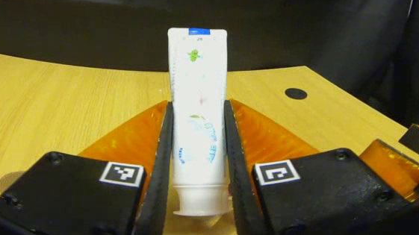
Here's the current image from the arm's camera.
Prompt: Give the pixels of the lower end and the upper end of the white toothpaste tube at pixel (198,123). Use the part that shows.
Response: (198,216) and (198,27)

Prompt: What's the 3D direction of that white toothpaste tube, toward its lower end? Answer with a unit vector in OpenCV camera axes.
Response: (0.01, 1.00, 0.00)

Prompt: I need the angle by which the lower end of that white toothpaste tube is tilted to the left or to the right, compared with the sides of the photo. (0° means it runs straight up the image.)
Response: 0°

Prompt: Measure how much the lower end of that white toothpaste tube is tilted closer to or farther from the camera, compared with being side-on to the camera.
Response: Farther by 2°

